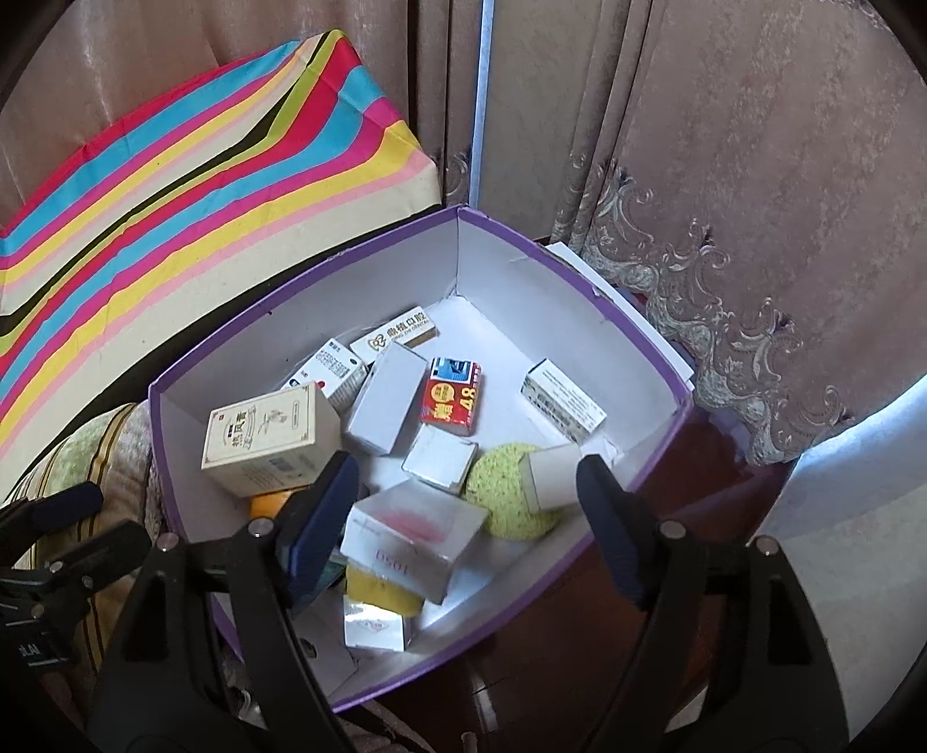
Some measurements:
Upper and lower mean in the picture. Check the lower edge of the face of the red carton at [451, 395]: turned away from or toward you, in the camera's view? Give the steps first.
Normal (right, down, forward): (0.02, -0.48, -0.88)
Result: Toward me
